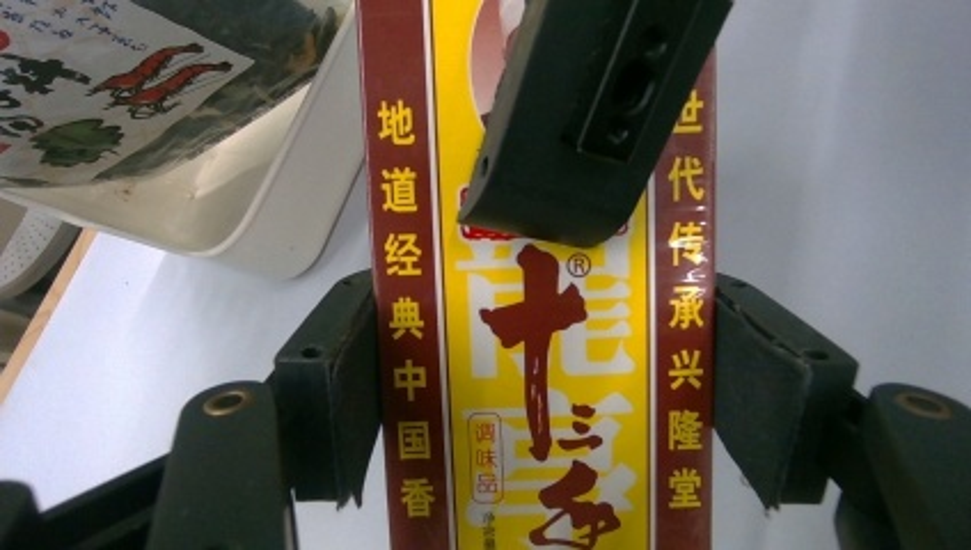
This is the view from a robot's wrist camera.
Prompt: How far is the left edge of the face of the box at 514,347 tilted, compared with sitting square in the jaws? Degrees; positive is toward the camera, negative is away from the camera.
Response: 0

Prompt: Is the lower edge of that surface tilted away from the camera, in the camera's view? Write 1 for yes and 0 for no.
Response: 1

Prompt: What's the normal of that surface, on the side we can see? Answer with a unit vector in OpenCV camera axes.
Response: [-0.01, 0.08, -1.00]

